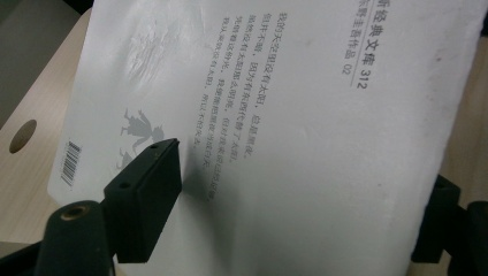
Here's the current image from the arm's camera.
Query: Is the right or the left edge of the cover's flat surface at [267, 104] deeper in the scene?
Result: The left edge.
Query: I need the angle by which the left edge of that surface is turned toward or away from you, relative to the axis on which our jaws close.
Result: 34° away from me.
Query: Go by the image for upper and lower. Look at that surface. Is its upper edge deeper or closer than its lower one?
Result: Deeper.
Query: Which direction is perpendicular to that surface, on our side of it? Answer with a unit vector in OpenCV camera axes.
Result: (-0.56, -0.09, -0.83)
